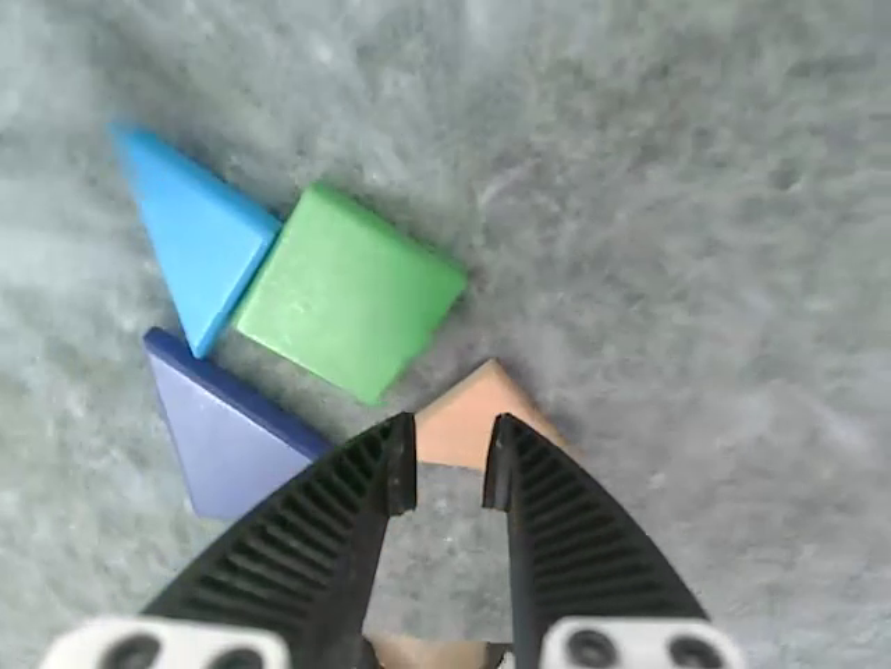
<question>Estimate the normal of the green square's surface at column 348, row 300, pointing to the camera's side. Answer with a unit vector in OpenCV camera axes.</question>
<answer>[-0.03, 0.40, -0.92]</answer>
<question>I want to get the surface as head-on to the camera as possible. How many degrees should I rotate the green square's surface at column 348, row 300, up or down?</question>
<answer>turn it up by 21°</answer>
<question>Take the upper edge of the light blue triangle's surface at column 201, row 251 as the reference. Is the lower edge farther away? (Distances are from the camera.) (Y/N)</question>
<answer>Y</answer>
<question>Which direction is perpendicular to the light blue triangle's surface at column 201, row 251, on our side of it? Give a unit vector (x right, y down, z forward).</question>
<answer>[-0.05, 0.36, -0.93]</answer>
